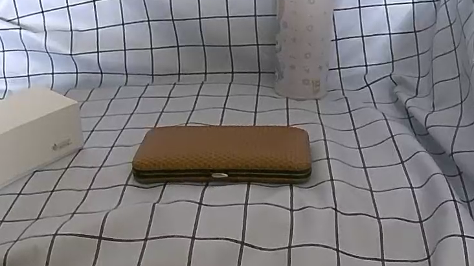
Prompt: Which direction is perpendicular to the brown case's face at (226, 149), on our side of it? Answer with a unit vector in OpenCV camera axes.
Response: x=-0.02, y=-0.89, z=-0.46

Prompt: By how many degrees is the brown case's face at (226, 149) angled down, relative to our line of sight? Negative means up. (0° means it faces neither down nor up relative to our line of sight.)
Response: -61

